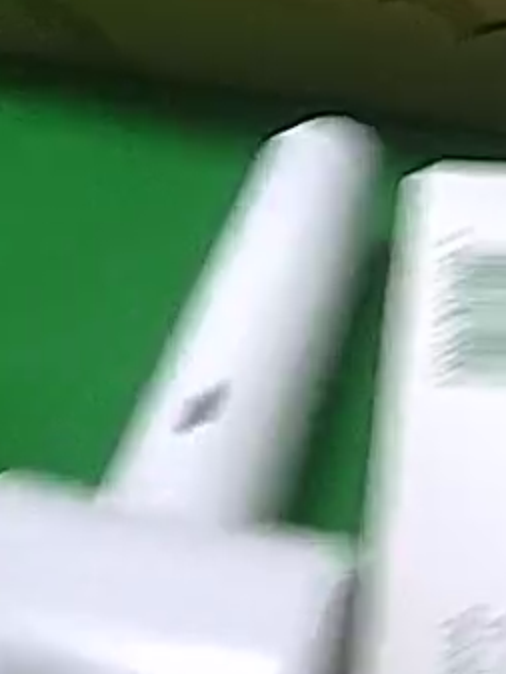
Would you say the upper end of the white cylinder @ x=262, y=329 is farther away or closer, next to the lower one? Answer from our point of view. farther away
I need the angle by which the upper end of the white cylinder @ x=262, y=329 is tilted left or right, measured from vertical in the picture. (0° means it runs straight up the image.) right by 21 degrees
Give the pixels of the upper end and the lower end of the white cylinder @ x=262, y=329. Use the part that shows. x=344, y=118 and x=180, y=538
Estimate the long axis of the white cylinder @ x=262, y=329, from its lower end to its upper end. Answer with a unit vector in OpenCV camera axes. [0.27, -0.68, 0.69]
